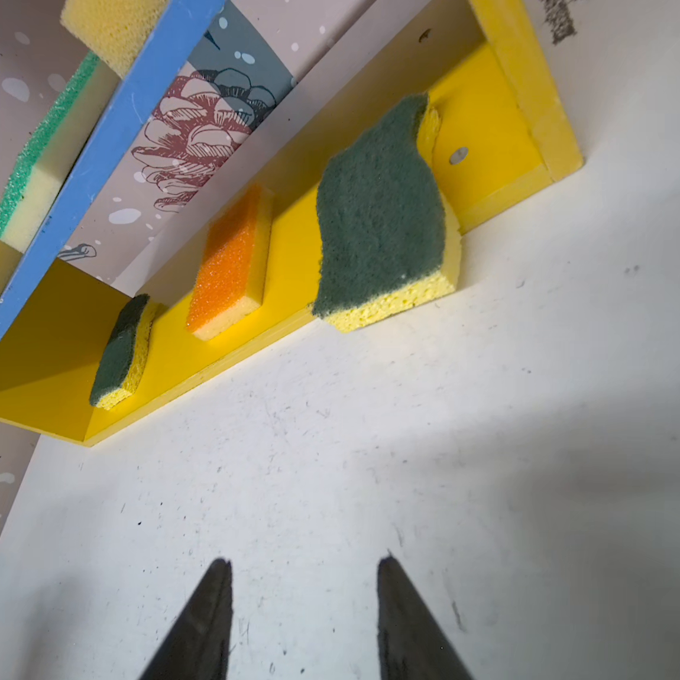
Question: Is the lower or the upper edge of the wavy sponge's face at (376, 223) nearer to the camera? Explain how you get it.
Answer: Normal (right, down, forward): x=-0.65, y=-0.40, z=-0.64
Result: the lower edge

